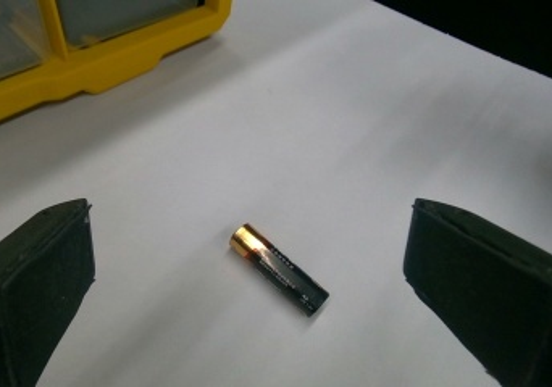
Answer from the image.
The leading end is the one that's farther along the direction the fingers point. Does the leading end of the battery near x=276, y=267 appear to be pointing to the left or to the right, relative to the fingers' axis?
To the left
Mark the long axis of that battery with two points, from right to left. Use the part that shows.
x=319, y=307 and x=236, y=231
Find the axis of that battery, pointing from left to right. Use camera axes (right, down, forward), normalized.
[0.74, 0.62, -0.24]
